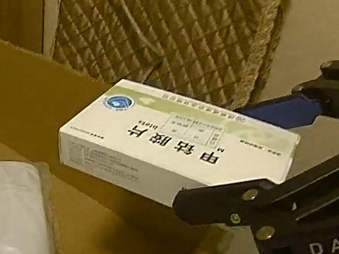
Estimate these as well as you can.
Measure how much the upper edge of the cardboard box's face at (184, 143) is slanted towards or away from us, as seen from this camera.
54 degrees away.
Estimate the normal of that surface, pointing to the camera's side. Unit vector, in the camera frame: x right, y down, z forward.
x=0.07, y=-0.82, z=-0.56
